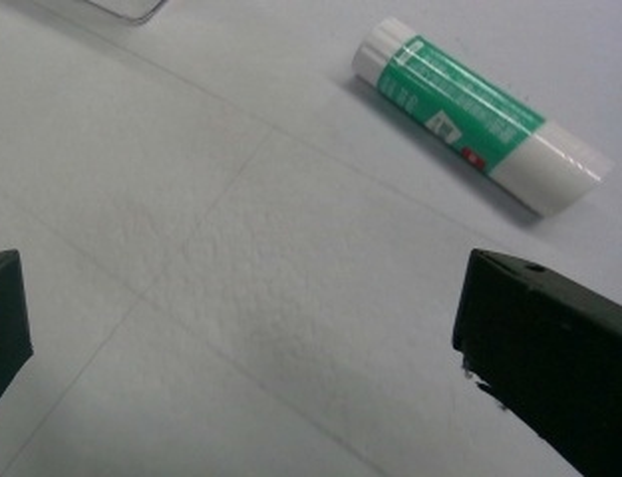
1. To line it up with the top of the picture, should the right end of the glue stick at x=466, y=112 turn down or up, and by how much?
Turn it up by 35 degrees.
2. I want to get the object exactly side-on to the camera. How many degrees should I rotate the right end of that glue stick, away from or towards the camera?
Turn it away from the camera by 8 degrees.
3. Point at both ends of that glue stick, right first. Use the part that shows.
x=584, y=196 and x=363, y=38
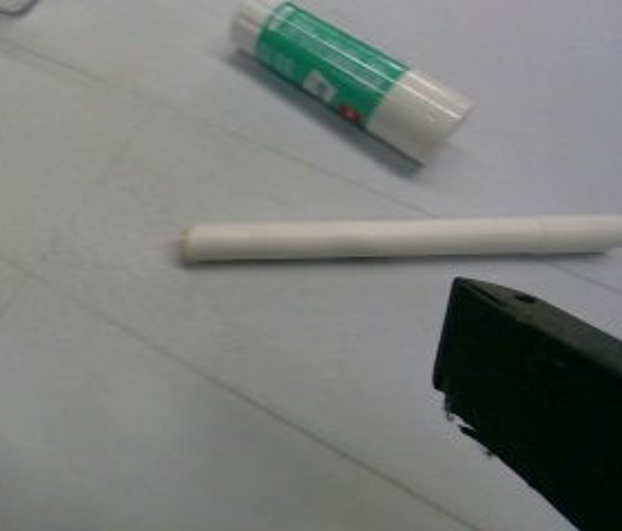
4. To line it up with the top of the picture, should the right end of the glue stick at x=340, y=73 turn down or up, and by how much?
Turn it up by 28 degrees.
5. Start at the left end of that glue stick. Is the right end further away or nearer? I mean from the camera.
Nearer.
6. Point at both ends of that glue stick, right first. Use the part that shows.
x=453, y=132 and x=234, y=17
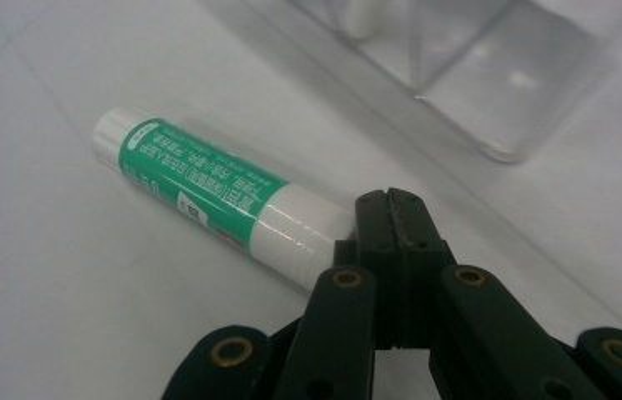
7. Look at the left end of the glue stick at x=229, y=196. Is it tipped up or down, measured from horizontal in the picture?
Up.
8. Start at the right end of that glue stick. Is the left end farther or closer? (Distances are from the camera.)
Farther.
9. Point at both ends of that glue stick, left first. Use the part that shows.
x=97, y=123 and x=338, y=255
